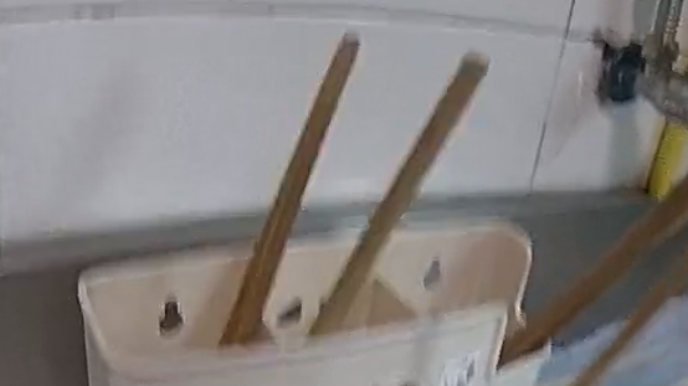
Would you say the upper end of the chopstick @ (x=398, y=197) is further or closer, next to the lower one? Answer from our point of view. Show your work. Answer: Ends: upper (x=480, y=55); lower (x=318, y=340)
Axis, lower to upper (right, down, forward): (0.44, -0.84, -0.31)
Result: Closer.
